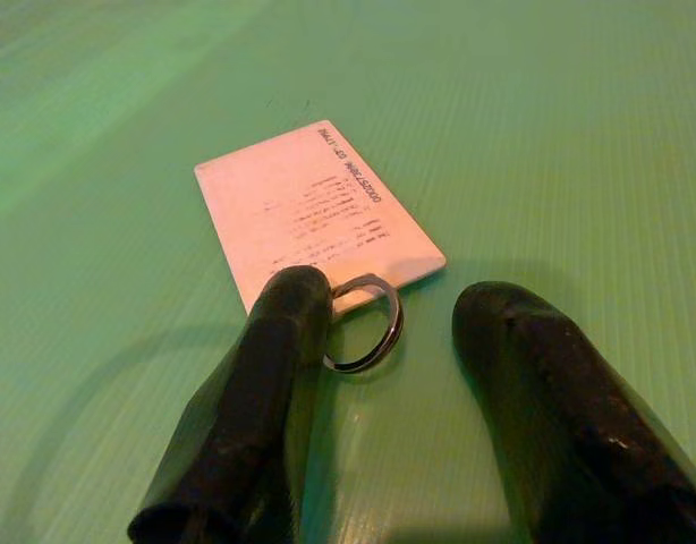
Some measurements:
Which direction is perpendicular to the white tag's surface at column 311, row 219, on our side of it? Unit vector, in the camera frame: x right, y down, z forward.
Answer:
x=-0.20, y=-0.59, z=-0.78
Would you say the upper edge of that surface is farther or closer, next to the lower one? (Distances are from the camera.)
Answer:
Farther.
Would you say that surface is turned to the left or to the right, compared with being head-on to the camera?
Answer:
Left.
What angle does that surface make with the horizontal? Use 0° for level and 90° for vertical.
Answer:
3°.
